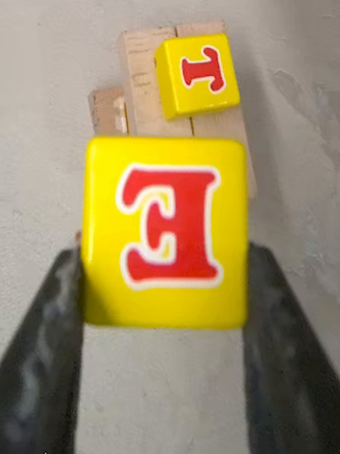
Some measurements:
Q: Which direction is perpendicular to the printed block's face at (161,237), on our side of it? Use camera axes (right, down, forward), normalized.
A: (0.05, 0.15, -0.99)
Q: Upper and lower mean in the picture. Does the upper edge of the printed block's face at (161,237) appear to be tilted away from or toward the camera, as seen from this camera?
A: Toward the camera
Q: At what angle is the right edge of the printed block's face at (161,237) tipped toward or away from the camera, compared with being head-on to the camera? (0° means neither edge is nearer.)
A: 2° away from the camera
